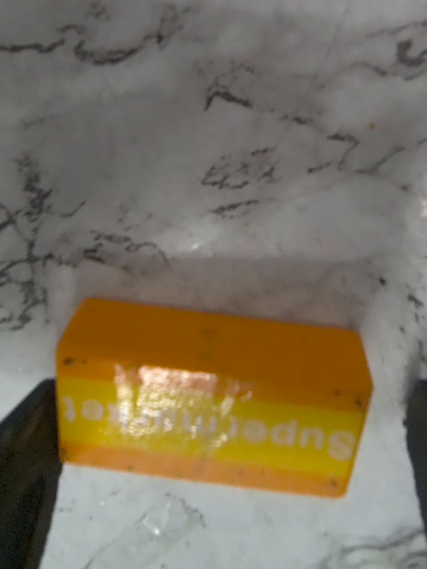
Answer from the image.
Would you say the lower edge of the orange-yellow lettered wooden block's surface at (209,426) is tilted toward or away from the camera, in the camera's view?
away
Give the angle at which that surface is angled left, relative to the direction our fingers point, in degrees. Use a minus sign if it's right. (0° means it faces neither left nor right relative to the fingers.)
4
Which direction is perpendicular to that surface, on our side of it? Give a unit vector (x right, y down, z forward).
x=-0.12, y=0.52, z=-0.84
